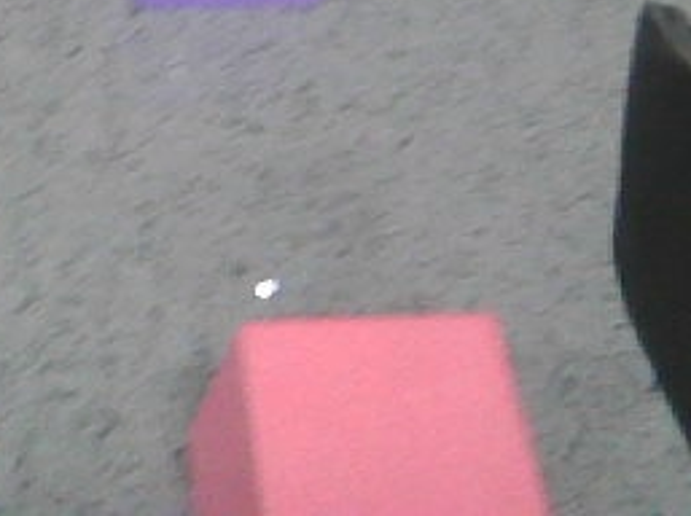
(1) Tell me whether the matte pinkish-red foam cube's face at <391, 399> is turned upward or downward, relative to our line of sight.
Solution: up
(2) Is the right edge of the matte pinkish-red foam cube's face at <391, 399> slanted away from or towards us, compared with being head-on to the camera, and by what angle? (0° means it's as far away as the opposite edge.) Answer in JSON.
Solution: {"direction": "away", "degrees": 17}
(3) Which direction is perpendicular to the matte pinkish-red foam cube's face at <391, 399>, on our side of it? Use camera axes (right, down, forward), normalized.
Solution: [0.24, -0.46, -0.86]
